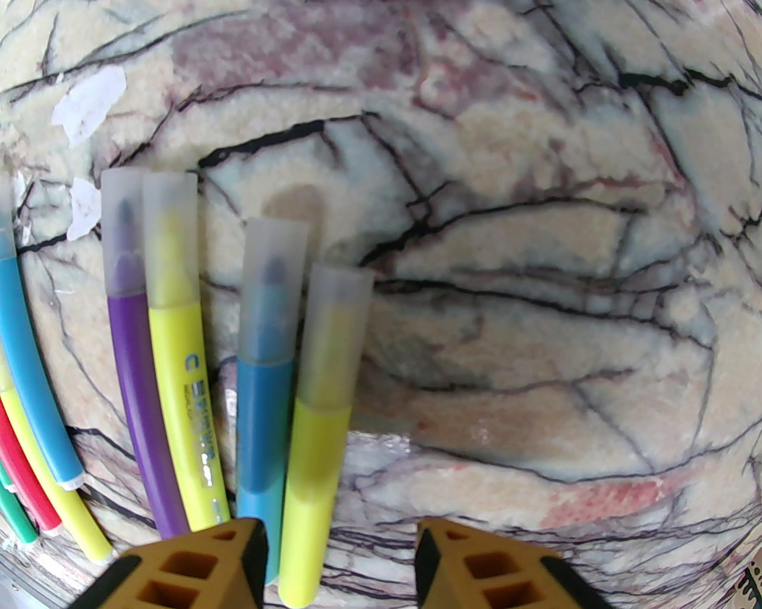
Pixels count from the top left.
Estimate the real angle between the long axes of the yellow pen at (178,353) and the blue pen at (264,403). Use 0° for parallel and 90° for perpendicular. 5°.
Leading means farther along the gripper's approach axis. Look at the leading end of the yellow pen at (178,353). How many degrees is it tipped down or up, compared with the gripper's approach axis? Up by 74°.
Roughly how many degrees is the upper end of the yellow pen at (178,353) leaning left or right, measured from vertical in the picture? Left by 6°.
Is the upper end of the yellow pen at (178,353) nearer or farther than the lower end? Nearer.
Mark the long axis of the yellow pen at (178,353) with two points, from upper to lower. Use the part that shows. (172,172) and (209,529)
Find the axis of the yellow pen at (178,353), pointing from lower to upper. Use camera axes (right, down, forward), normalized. (0.03, -0.98, -0.19)
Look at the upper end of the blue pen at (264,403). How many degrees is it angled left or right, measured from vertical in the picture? Right by 1°.
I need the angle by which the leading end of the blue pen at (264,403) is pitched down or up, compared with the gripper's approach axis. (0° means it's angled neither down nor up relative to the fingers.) Up by 72°.
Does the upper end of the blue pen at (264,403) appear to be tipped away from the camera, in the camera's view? No.
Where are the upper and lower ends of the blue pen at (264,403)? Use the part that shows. (274,219) and (267,582)
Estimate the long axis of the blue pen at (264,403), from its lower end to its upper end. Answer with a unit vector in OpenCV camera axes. (0.10, -0.98, -0.14)
